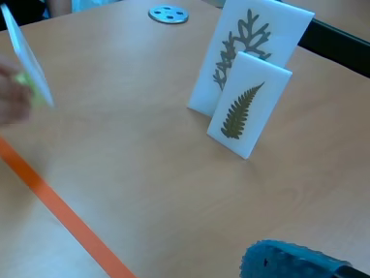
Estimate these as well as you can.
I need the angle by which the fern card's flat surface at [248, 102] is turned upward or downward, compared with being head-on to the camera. 12 degrees down
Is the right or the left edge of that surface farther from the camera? left
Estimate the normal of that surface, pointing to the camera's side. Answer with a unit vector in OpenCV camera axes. x=-0.57, y=0.25, z=-0.78
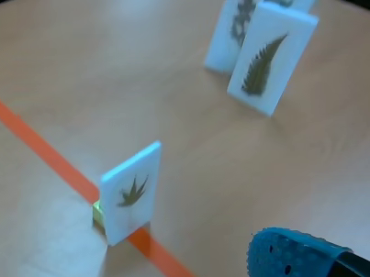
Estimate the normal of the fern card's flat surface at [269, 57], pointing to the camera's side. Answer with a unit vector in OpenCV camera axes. x=-0.56, y=0.37, z=-0.74
